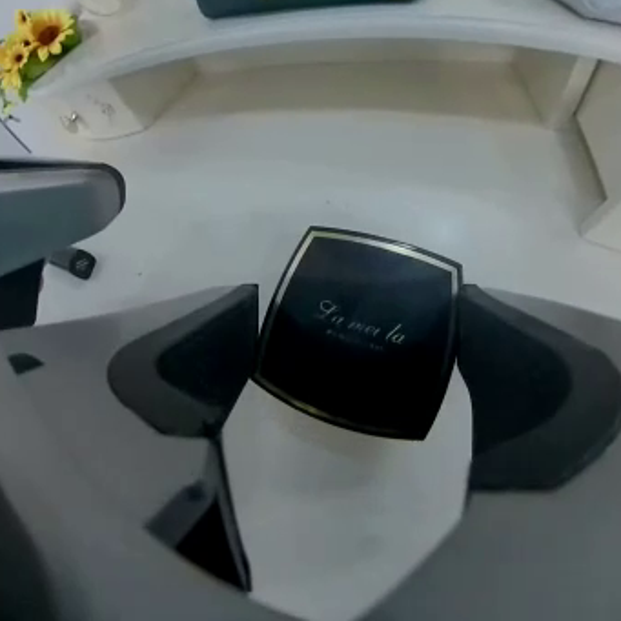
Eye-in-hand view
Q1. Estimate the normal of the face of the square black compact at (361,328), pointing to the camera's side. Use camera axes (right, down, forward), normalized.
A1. x=-0.22, y=0.00, z=-0.98

